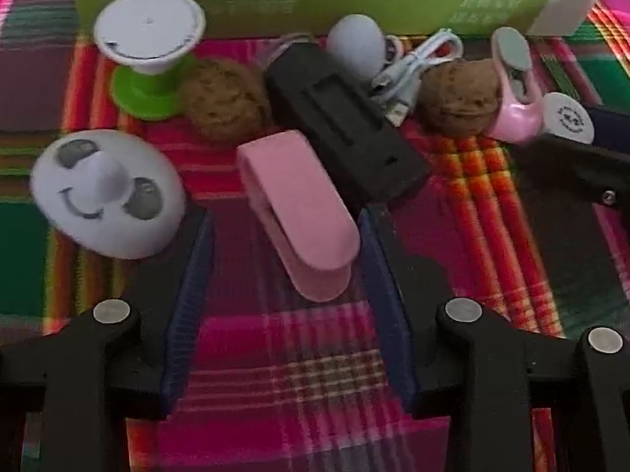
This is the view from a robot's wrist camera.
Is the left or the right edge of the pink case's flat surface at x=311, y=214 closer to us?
The left edge
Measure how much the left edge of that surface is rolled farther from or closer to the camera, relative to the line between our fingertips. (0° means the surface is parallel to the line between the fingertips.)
Closer to the camera by 5 degrees
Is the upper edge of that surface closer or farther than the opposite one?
Farther
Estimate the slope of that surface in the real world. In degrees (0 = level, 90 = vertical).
9 degrees
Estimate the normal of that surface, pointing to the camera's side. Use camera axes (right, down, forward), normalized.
x=0.16, y=-0.24, z=-0.96
